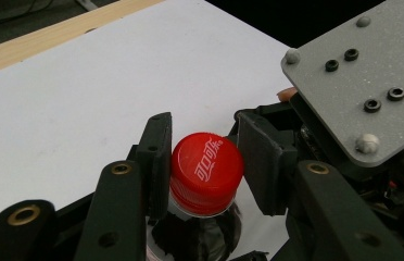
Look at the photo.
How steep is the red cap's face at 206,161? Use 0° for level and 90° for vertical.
4°

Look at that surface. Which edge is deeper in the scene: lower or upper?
the upper edge

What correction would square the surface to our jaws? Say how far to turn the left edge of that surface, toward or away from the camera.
turn it away from the camera by 7°

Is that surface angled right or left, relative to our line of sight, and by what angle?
right by 13°

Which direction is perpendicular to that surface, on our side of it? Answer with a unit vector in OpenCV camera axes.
[0.17, -0.62, -0.77]

